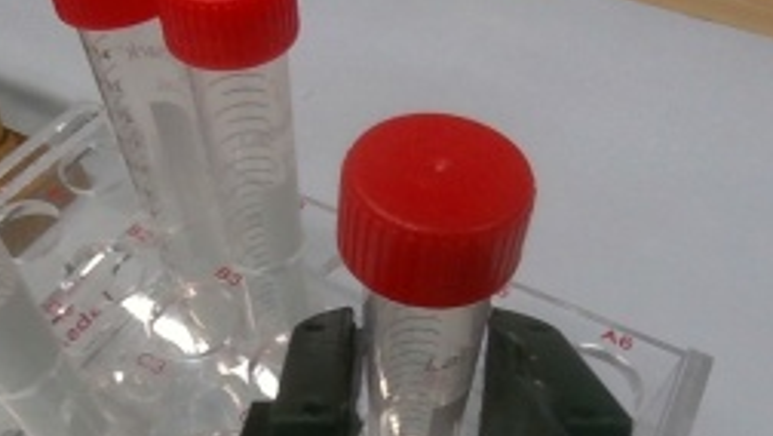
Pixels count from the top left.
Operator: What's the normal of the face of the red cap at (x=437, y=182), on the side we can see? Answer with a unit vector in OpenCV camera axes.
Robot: [0.05, -0.68, -0.73]
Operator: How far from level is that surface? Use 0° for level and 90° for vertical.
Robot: 3 degrees
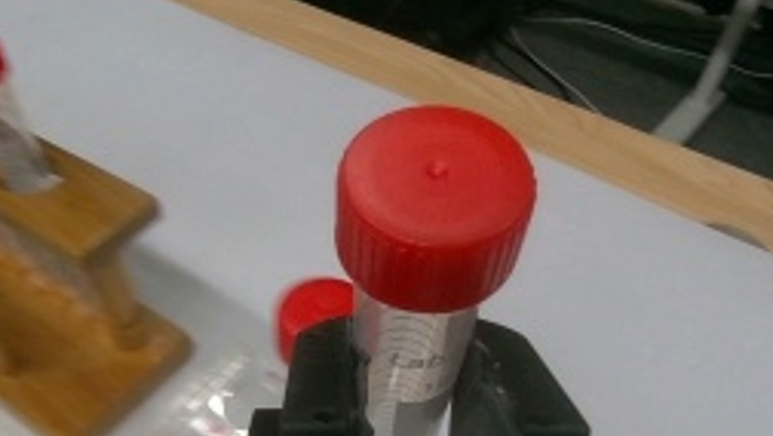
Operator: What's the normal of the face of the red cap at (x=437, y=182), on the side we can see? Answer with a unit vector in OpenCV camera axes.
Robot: [0.04, -0.58, -0.81]
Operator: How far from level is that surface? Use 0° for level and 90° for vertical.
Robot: 14 degrees
